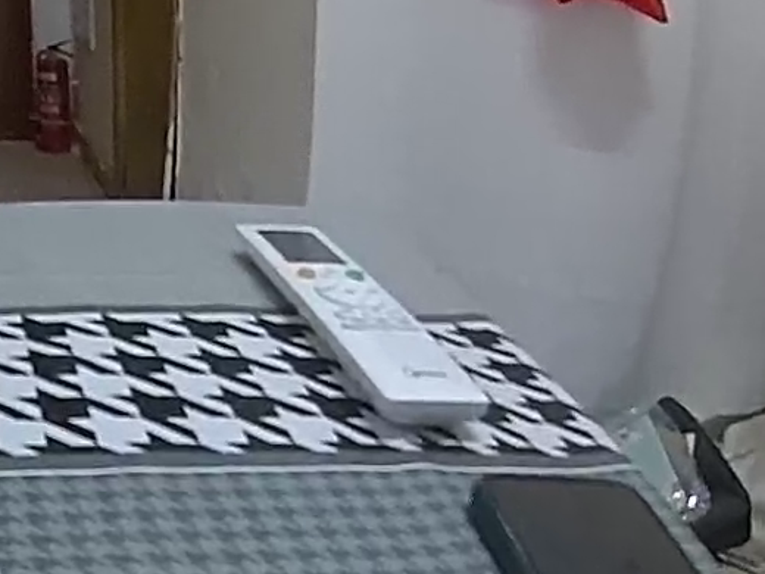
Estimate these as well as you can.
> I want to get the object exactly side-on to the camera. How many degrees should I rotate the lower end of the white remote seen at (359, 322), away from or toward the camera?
turn it 54° away from the camera
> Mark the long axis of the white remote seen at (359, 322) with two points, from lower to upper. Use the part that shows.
(465, 437) and (245, 215)
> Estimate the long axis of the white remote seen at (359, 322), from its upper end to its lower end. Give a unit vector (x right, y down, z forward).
[0.46, 0.39, -0.79]
